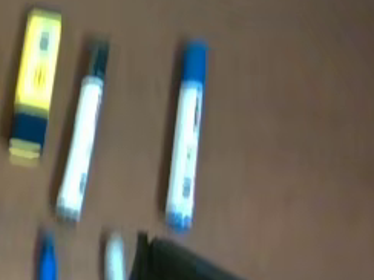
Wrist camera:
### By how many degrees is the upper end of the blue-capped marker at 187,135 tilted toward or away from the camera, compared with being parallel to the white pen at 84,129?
1 degree toward

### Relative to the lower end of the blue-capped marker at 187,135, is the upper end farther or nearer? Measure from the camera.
Farther

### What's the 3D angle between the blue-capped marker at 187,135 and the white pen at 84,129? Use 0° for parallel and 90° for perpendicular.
1 degree

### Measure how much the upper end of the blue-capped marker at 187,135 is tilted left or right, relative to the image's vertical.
7 degrees right

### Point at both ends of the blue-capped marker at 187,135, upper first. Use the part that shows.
198,41 and 176,229

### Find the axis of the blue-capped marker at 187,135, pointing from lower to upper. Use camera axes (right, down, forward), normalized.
x=0.12, y=-0.92, z=0.38

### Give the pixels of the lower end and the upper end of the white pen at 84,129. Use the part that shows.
67,219 and 102,40

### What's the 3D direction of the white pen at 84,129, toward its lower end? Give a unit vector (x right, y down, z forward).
x=-0.11, y=0.91, z=-0.39

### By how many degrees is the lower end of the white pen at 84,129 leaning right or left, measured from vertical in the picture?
11 degrees left

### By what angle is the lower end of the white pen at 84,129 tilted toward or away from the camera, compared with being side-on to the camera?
23 degrees toward

